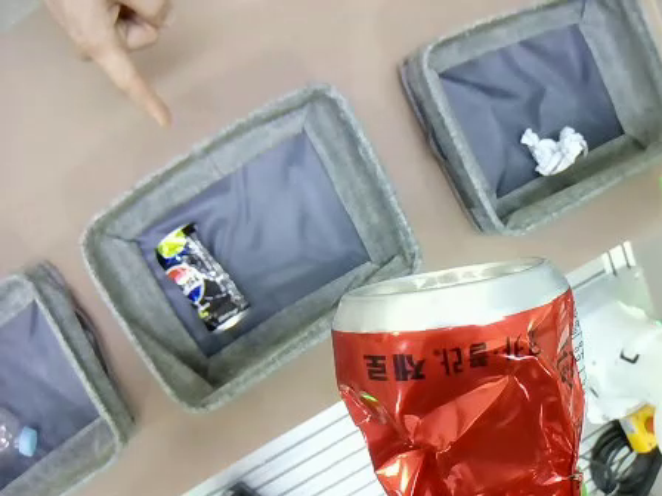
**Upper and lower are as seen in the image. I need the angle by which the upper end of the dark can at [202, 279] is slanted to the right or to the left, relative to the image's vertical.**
left by 37 deg

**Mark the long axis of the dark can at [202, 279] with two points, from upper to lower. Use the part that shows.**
[168, 234] and [236, 323]

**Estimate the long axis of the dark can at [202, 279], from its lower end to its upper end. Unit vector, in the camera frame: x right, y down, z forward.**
(-0.56, -0.81, -0.18)

